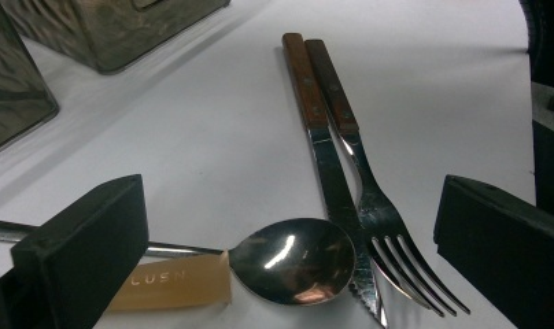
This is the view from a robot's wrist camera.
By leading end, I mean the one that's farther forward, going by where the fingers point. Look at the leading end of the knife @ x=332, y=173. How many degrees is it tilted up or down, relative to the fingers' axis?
up by 37°
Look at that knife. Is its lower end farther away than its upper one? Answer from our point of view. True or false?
false
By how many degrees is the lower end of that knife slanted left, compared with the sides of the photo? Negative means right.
-18
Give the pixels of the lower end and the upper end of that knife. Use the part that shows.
x=381, y=328 and x=287, y=33
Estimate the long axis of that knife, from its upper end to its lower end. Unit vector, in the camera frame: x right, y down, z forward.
(0.16, 0.81, -0.56)
